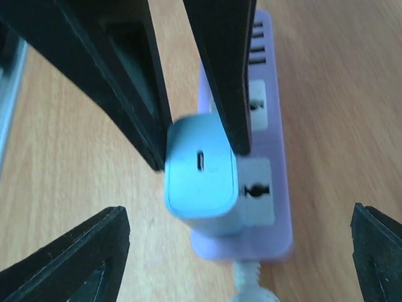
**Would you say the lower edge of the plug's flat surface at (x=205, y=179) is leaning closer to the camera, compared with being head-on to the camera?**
yes

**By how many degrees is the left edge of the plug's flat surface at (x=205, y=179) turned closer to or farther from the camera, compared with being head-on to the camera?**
farther from the camera by 13 degrees

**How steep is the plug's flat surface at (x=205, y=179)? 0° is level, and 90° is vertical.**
3 degrees

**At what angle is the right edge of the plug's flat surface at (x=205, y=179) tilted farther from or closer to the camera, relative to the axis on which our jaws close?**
closer to the camera by 7 degrees

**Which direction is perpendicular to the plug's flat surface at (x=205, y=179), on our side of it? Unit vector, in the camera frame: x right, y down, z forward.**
x=-0.23, y=-0.38, z=-0.90

